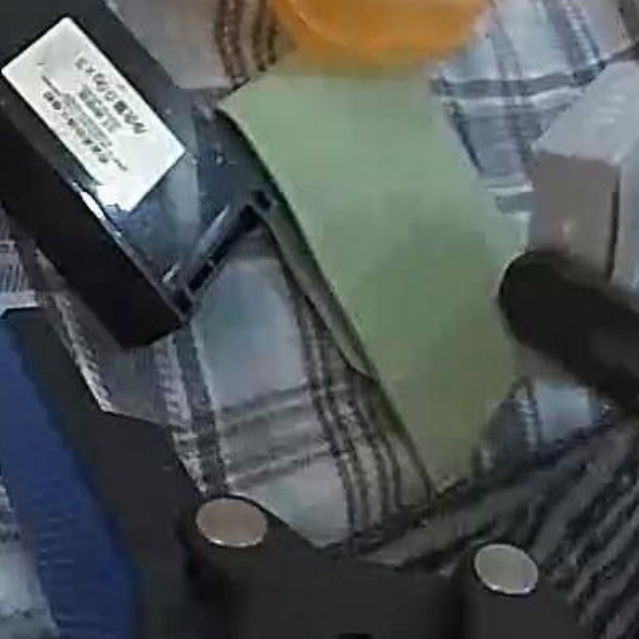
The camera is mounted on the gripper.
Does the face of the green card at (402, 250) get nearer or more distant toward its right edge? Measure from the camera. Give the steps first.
Normal (right, down, forward): [0.72, -0.18, -0.67]
Result: More distant

